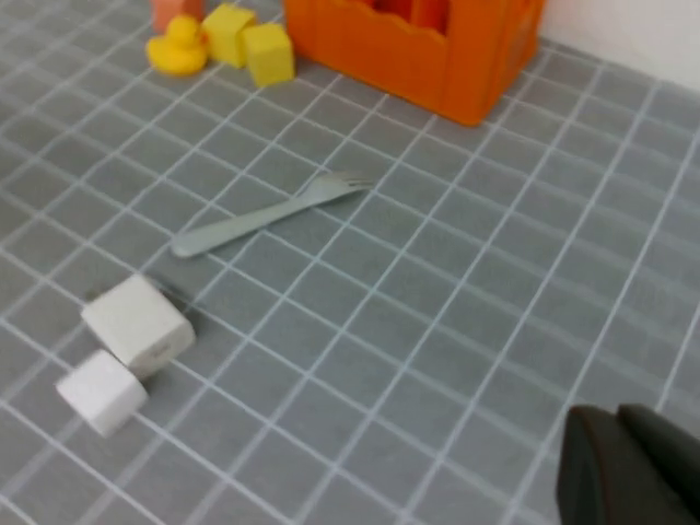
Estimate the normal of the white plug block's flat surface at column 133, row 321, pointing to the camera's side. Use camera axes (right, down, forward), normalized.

x=-0.01, y=-0.58, z=-0.82

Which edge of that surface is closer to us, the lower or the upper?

Lower

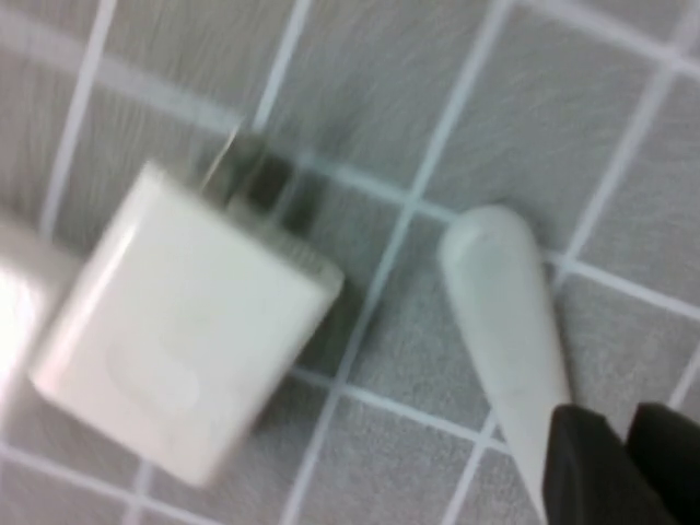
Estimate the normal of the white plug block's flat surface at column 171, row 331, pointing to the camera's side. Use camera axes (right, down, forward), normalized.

x=-0.04, y=0.22, z=-0.97

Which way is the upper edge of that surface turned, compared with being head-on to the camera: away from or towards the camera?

Towards

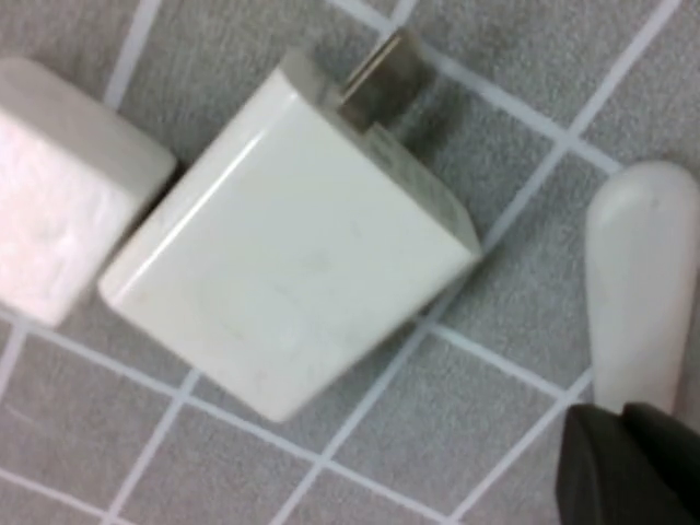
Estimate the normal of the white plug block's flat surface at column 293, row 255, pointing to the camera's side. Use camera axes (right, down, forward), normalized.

x=-0.04, y=0.44, z=-0.90

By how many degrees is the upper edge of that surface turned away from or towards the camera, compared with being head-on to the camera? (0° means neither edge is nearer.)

26° towards

